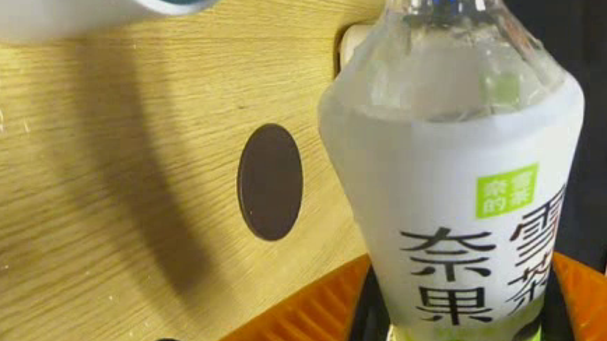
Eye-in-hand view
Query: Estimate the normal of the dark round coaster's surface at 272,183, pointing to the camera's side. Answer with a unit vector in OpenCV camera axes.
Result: x=0.90, y=0.03, z=-0.44
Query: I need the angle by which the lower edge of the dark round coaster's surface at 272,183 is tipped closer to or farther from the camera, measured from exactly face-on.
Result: 5° farther from the camera
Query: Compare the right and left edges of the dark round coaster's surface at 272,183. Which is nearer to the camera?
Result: The left edge
